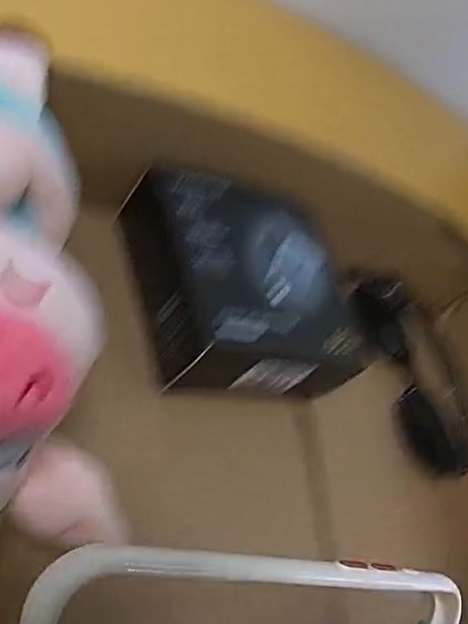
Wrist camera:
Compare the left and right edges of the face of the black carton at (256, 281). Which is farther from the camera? The right edge.
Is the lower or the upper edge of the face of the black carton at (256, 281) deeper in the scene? The upper edge.
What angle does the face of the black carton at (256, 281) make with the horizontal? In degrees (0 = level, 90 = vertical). 3 deg.
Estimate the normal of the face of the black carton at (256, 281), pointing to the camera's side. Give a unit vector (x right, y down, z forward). [0.58, -0.47, -0.67]
